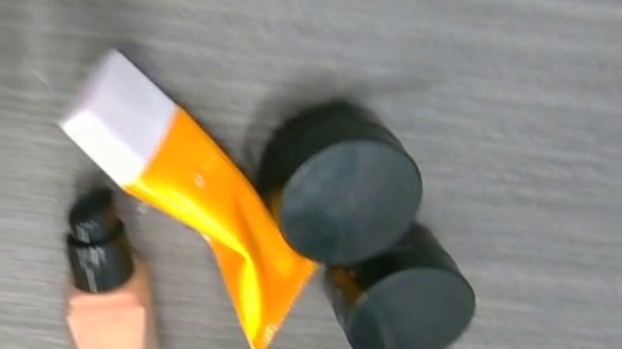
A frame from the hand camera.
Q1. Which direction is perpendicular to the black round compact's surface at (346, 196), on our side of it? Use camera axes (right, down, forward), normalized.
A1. x=0.25, y=0.40, z=-0.88

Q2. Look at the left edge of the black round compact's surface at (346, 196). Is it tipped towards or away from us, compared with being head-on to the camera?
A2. towards us

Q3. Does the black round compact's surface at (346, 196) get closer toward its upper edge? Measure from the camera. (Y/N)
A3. Y

